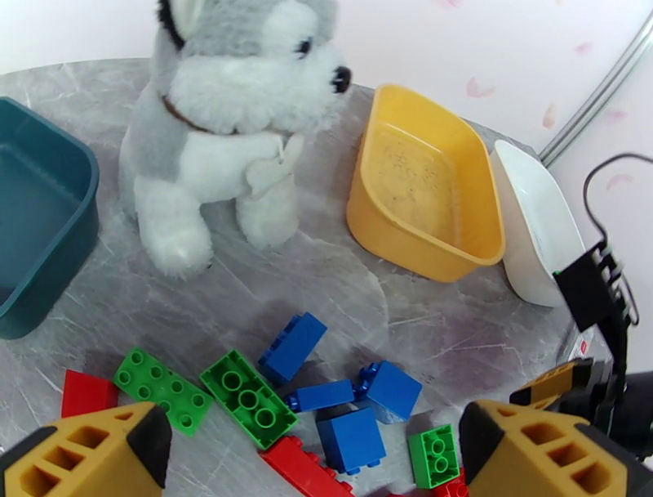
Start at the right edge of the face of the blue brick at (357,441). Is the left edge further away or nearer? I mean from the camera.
nearer
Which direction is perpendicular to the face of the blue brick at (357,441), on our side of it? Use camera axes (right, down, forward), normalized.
x=0.35, y=-0.50, z=-0.79
